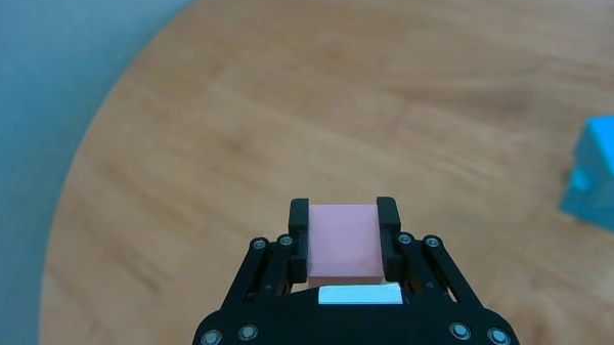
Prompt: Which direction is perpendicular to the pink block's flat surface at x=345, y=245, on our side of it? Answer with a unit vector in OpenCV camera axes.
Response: (-0.09, -0.57, -0.82)

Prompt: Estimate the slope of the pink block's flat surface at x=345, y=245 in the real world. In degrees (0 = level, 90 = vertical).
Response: 10 degrees

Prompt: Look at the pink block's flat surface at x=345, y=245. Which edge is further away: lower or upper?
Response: upper

